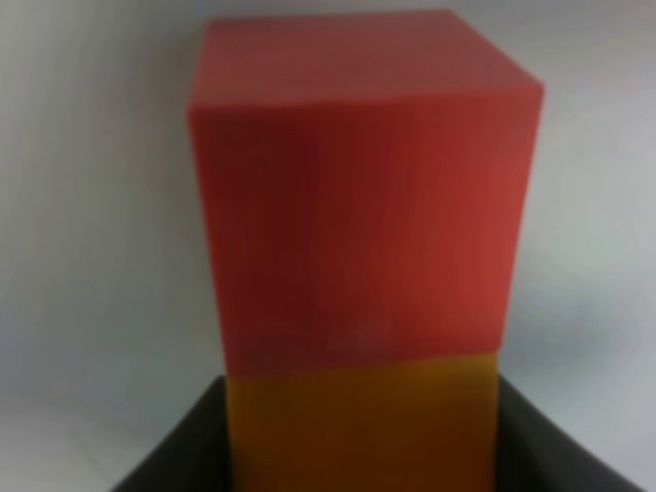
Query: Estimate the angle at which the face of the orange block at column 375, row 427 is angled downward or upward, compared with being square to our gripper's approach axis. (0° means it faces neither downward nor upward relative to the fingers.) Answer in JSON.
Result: {"direction": "down", "degrees": 1}
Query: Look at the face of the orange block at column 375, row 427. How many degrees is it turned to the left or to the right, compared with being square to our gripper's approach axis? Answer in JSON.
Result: {"direction": "right", "degrees": 5}
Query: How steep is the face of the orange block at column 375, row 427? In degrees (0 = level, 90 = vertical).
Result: 10°
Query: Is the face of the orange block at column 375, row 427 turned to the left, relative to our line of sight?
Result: No
